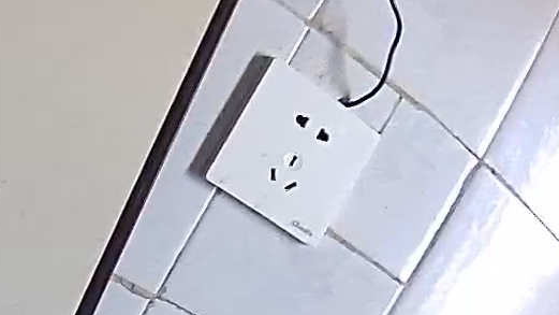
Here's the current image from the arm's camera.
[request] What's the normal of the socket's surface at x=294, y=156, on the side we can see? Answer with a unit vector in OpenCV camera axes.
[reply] x=0.42, y=0.14, z=-0.90
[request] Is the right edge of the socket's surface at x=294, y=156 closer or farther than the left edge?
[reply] Farther.
